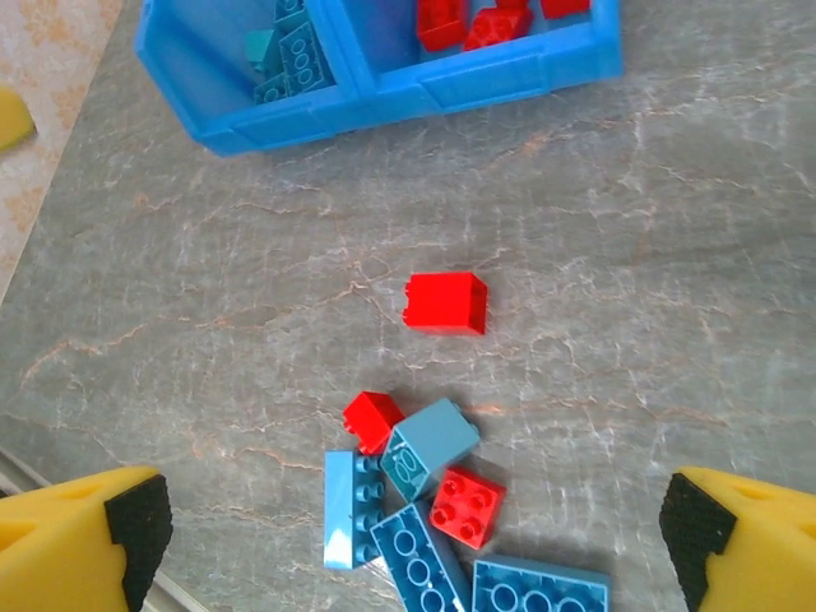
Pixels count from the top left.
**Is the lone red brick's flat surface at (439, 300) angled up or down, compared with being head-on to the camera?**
Up

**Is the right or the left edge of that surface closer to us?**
Right

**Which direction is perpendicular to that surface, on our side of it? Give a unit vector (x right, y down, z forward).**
[-0.42, -0.22, -0.88]

